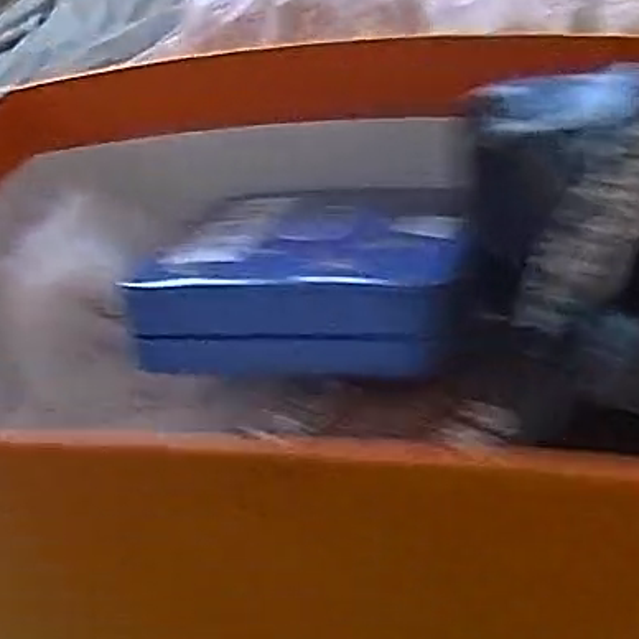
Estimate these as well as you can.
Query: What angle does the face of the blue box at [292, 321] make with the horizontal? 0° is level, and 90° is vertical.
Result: 70 degrees
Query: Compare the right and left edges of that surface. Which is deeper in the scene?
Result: the left edge
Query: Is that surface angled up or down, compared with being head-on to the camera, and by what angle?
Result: down by 18 degrees
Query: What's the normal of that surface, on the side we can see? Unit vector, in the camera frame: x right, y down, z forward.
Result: (-0.38, 0.28, -0.88)
